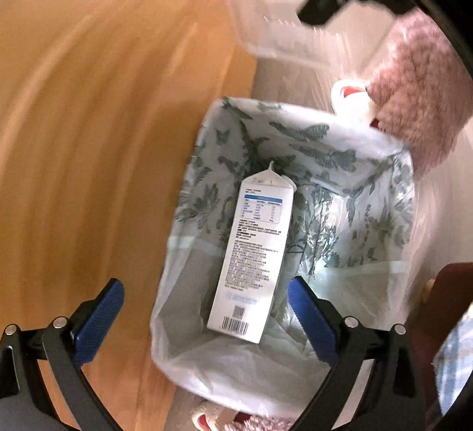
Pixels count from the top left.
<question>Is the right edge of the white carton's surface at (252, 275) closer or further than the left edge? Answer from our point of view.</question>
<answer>closer</answer>
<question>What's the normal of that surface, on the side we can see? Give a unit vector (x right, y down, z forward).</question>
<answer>[-0.24, -0.24, -0.94]</answer>
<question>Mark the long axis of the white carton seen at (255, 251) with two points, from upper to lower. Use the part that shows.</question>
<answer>(270, 162) and (232, 338)</answer>
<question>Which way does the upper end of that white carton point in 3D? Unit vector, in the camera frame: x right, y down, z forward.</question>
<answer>[0.20, -0.96, 0.18]</answer>
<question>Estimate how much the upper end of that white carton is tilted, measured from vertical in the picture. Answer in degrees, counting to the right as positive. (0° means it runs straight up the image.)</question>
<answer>12</answer>
